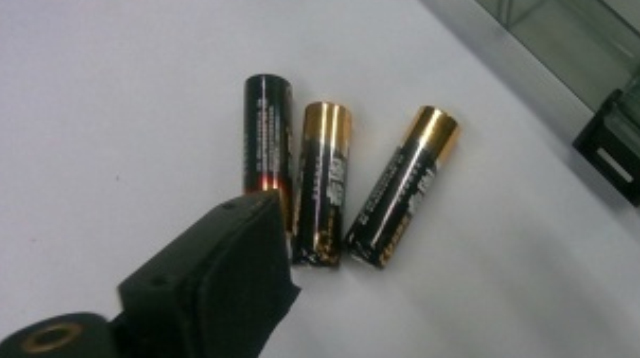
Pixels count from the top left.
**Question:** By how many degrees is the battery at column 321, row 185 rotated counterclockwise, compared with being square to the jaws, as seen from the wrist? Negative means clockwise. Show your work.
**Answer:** Ends: upper column 330, row 103; lower column 312, row 267
Axis, lower to upper (right, down, forward): [0.11, -0.97, 0.24]
Fingers: [0.24, -0.22, 0.94]
Result: -4

